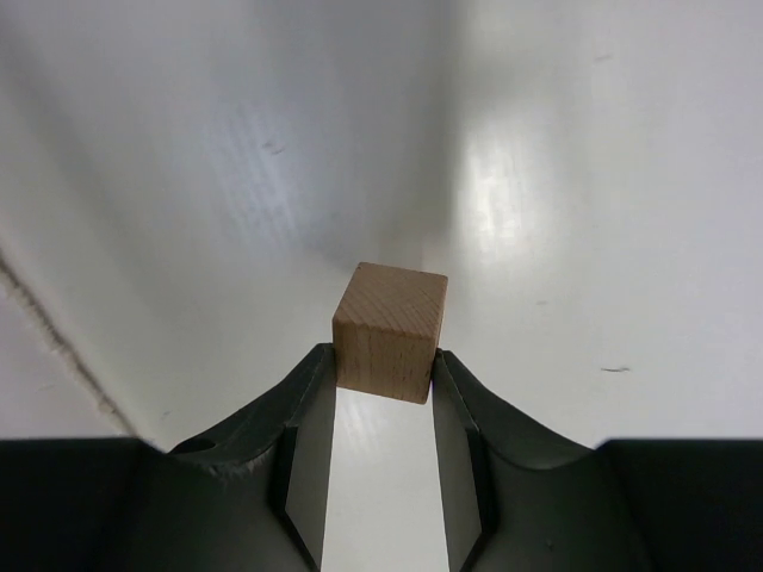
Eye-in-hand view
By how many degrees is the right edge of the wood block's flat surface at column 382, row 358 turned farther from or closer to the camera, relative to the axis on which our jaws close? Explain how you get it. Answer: Normal (right, down, forward): [-0.24, 0.57, -0.78]
Line between the fingertips: [1.00, -0.01, -0.01]
Result: 14° closer to the camera
